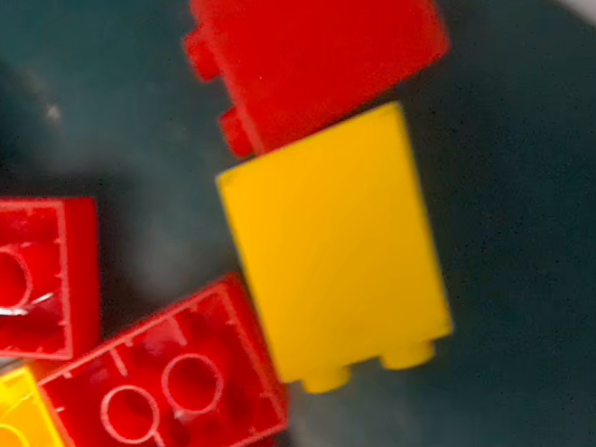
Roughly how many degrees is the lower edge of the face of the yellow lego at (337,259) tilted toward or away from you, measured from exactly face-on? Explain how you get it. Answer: Normal (right, down, forward): [-0.02, 0.07, -1.00]
Result: 7° away from me
